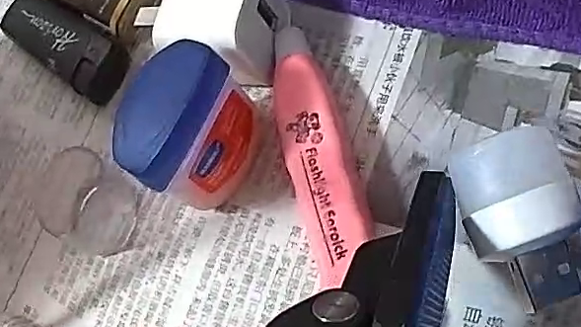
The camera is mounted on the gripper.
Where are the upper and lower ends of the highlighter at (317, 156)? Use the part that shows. (285, 27) and (355, 282)
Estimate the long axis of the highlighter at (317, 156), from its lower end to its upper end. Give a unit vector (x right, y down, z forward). [-0.20, -0.85, 0.48]
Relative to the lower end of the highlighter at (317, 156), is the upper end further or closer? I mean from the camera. Further
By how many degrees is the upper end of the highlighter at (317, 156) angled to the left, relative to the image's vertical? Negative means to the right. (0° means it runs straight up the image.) 15
